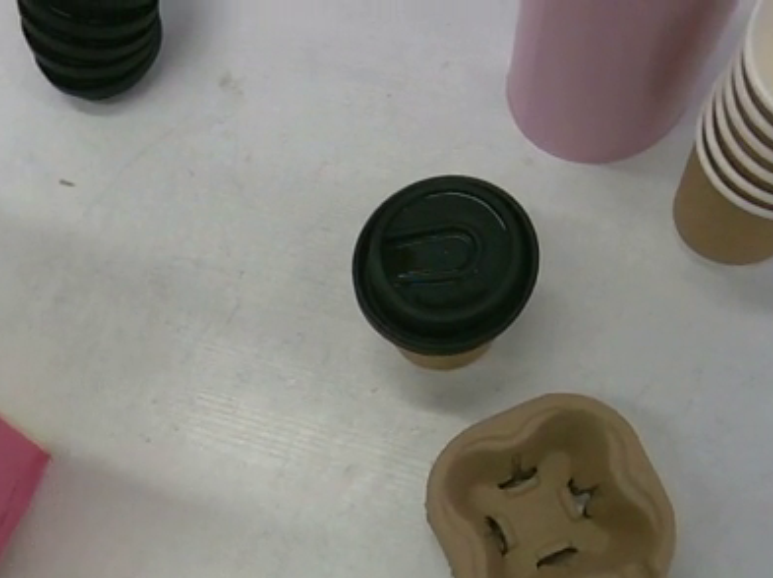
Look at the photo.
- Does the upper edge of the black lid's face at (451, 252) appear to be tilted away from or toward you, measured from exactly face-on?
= away from me
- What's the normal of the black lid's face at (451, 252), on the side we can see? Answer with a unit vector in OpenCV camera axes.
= (-0.06, -0.40, -0.92)
